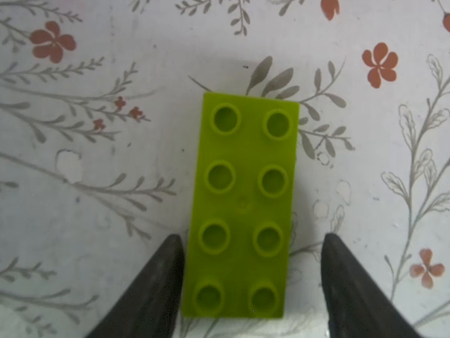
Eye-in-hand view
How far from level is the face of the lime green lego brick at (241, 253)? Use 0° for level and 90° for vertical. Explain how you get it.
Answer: Normal (right, down, forward): (0.00, 0.22, -0.97)
Up: (-0.01, 0.18, -0.98)
Result: 3 degrees.
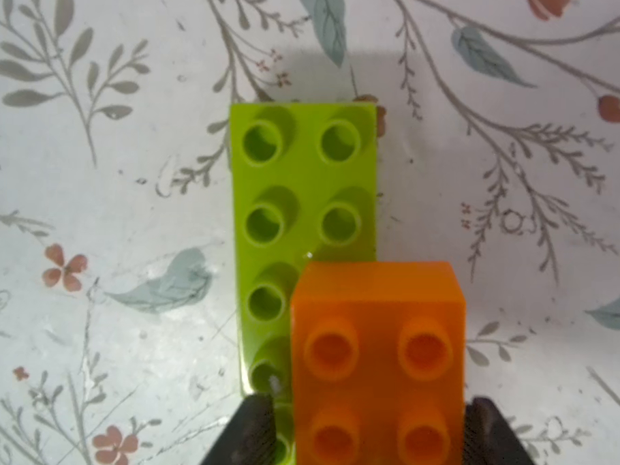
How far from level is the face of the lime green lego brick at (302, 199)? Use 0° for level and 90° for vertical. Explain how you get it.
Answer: Normal (right, down, forward): (-0.14, 0.26, -0.96)
Up: (-0.14, 0.27, -0.95)
Result: 1 degree.
